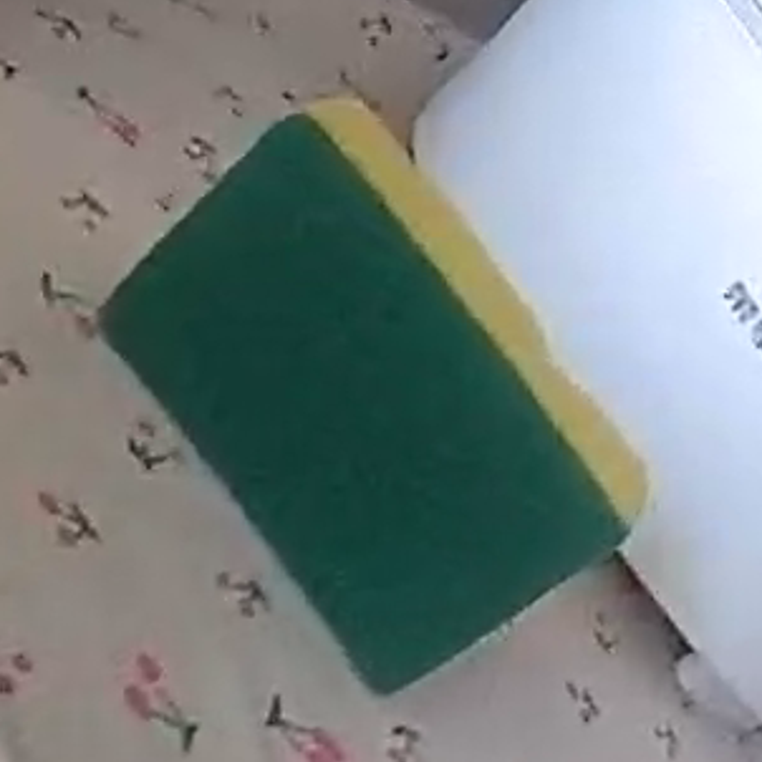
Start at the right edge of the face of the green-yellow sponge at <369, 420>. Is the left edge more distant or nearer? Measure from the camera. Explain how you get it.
Normal (right, down, forward): (-0.32, 0.23, -0.92)
Result: more distant
